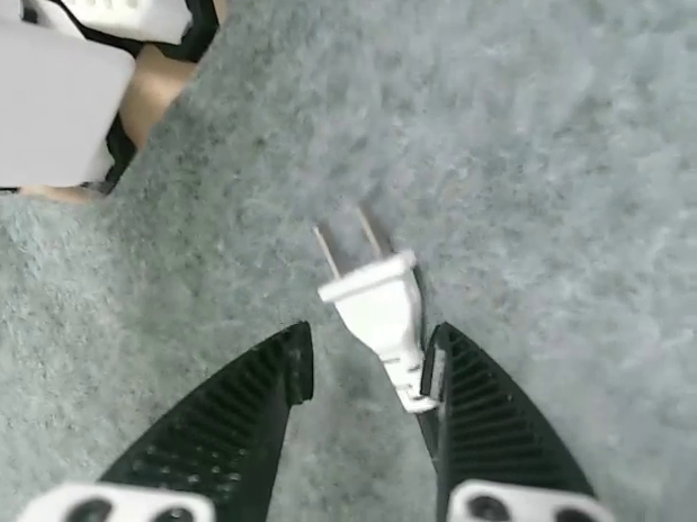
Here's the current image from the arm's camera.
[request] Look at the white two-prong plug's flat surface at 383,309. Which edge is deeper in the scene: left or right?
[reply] the left edge
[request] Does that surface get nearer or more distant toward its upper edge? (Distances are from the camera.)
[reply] nearer
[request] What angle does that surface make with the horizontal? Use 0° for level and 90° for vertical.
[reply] 2°
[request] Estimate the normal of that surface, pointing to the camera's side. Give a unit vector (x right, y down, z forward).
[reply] x=-0.45, y=0.11, z=-0.89
